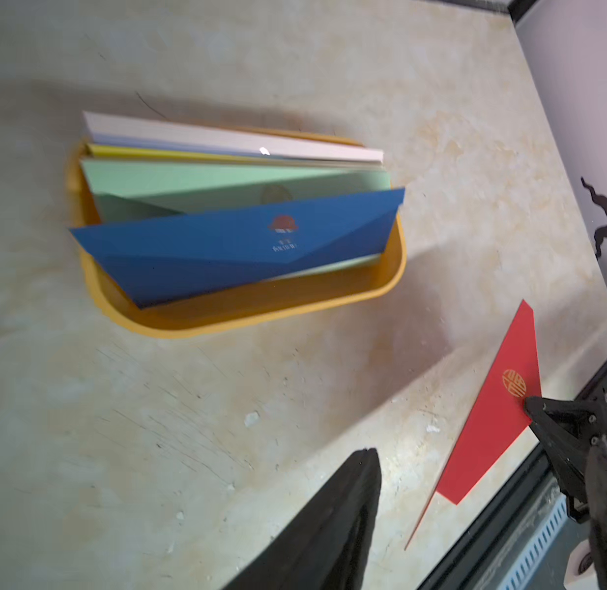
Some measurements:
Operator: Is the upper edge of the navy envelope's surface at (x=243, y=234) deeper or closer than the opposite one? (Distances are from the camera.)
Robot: Closer.
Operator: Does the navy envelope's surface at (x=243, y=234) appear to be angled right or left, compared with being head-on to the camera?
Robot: Right.
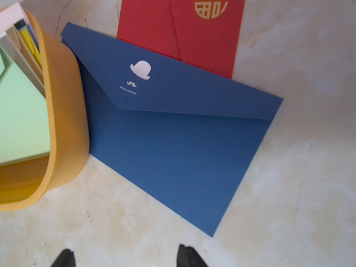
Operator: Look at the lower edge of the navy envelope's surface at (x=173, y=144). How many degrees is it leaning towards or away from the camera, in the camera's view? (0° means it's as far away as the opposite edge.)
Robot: Away from the camera by 3 deg.
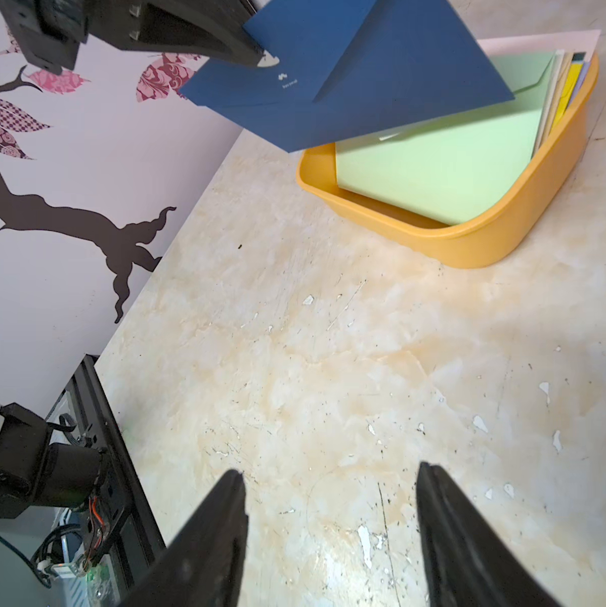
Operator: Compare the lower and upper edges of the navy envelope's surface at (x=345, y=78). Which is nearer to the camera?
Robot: The upper edge.
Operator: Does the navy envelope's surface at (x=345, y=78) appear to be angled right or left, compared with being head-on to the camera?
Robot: Left.
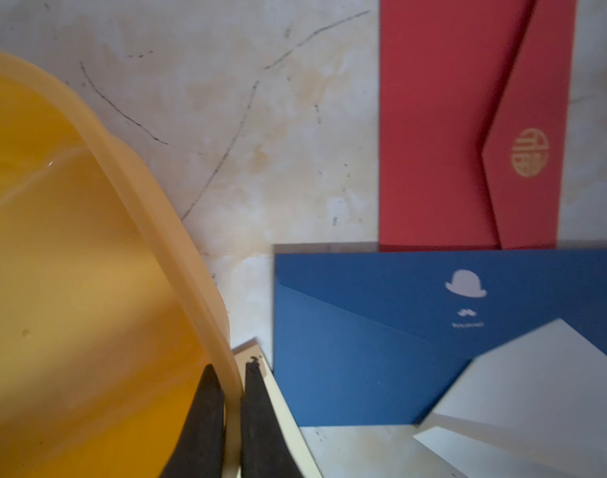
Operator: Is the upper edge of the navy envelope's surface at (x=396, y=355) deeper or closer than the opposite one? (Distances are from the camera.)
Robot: Closer.
